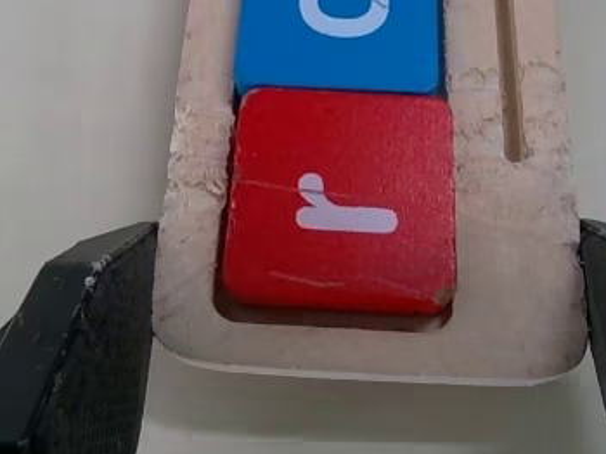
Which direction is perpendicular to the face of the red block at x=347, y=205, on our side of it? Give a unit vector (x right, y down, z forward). [-0.01, -0.32, -0.95]
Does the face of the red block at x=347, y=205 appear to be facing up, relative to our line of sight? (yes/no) yes
